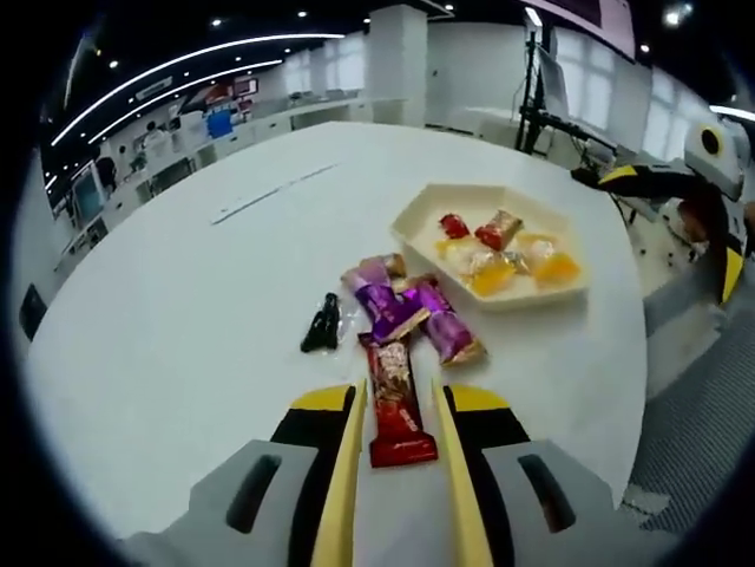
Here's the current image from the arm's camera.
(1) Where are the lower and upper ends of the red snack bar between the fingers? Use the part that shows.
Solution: (404, 465) and (384, 331)
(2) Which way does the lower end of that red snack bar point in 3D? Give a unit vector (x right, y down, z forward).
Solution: (0.09, 0.75, -0.66)
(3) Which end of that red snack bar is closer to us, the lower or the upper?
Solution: the lower end
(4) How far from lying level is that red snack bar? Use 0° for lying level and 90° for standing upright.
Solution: 4 degrees
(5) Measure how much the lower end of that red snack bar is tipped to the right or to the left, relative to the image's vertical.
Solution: to the right by 9 degrees
